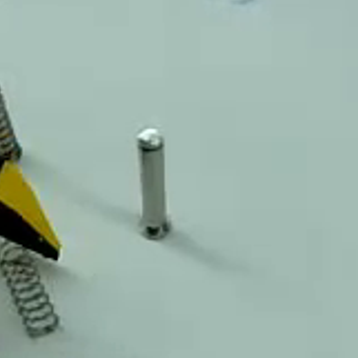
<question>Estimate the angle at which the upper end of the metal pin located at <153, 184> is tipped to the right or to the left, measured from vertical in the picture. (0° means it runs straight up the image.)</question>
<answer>3° left</answer>
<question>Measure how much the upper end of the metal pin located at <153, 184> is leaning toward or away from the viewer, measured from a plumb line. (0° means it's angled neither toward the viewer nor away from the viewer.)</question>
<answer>0°</answer>
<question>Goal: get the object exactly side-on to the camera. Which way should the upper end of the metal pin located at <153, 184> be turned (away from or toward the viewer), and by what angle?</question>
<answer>turn it 44° away from the viewer</answer>
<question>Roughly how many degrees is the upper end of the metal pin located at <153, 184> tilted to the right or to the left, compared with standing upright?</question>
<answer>0°</answer>
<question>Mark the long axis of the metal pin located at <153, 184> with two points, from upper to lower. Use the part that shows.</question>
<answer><149, 129> and <155, 239></answer>
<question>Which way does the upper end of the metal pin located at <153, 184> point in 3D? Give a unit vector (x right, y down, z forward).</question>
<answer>[0.00, -0.73, -0.68]</answer>
